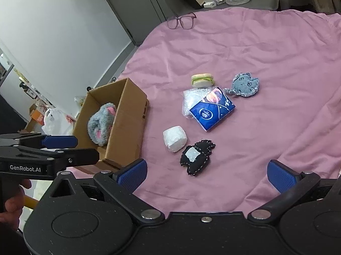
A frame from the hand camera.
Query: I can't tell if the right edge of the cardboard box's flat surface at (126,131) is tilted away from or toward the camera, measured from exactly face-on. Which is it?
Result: Away from the camera.
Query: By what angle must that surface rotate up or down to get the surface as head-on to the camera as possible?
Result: Turn it down by 12 deg.
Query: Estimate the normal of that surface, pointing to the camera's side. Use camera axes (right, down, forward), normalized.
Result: (0.86, -0.17, -0.49)
